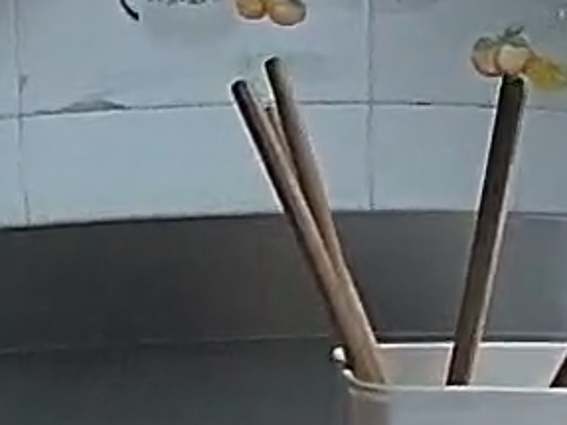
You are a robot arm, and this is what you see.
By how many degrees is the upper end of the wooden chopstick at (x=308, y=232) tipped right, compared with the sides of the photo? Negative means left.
-24

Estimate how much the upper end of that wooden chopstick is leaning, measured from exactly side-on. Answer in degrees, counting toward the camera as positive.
-1

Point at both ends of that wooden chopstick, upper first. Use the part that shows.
(x=237, y=80) and (x=376, y=386)

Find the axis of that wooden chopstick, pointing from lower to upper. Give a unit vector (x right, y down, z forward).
[-0.40, -0.91, 0.04]

